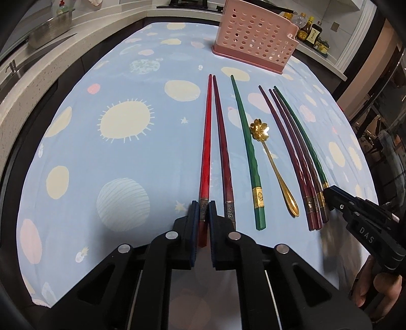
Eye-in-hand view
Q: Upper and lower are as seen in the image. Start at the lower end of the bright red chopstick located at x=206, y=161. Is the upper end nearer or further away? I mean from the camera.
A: Further away
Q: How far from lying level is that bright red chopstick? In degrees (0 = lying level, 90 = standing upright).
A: 1°
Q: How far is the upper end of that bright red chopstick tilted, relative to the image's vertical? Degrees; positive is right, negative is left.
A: 3
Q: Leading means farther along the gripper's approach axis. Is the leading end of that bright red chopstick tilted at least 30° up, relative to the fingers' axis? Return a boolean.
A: True
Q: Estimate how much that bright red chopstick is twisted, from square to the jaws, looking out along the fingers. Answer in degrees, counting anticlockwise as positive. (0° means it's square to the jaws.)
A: -4
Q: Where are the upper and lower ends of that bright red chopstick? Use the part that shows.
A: x=210, y=74 and x=201, y=247
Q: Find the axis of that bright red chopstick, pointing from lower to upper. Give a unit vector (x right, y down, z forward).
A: [0.05, -0.87, 0.48]
